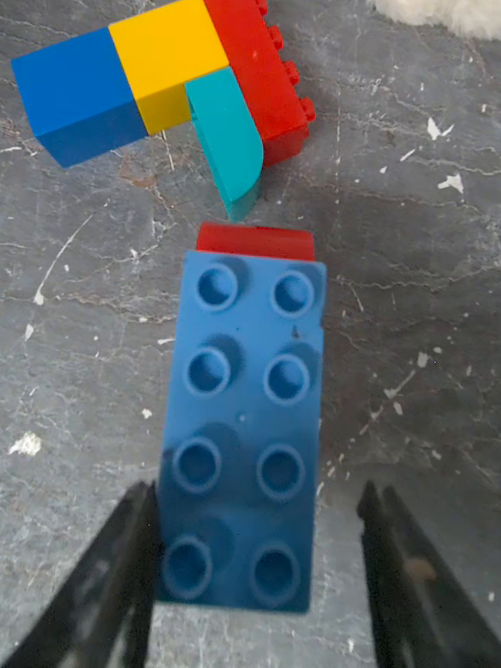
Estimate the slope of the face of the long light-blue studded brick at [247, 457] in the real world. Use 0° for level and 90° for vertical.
5 degrees
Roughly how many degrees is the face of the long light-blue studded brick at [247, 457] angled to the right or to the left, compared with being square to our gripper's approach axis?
1 degree to the left
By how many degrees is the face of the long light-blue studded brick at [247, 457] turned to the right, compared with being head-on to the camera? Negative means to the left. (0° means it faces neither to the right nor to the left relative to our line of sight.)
-4
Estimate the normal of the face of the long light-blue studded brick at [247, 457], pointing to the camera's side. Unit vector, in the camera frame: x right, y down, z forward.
[-0.06, 0.03, -1.00]
